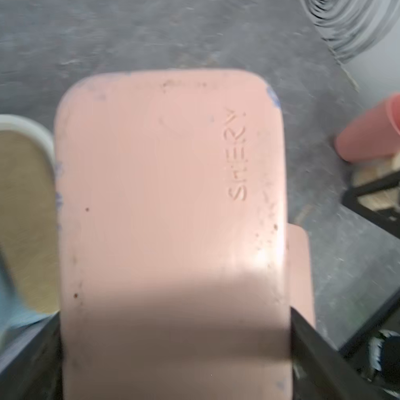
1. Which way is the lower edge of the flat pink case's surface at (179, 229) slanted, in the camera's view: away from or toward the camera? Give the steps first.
Normal (right, down, forward): (0.14, 0.08, -0.99)
Result: Away from the camera
